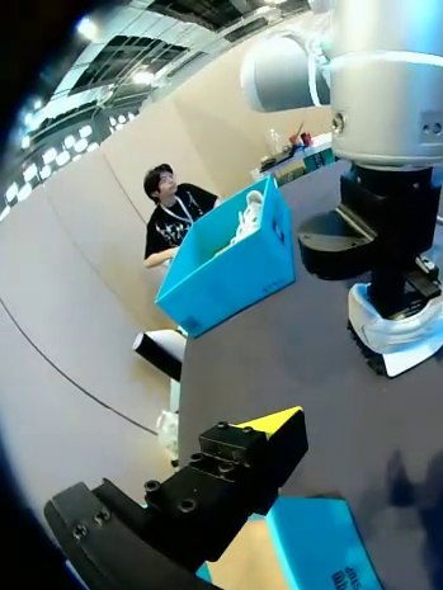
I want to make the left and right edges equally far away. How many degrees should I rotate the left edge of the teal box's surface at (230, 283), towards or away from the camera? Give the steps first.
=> Normal (right, down, forward): [-0.10, 0.66, -0.75]
Result: turn it towards the camera by 6 degrees
